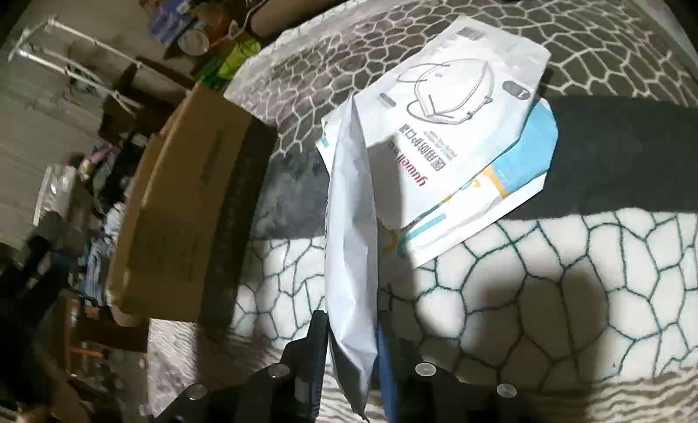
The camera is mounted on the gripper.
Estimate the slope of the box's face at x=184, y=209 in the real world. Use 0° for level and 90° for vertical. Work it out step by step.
Normal (right, down, forward): [0.82, -0.09, -0.56]
Up: [-0.54, -0.37, -0.75]
Result: 89°
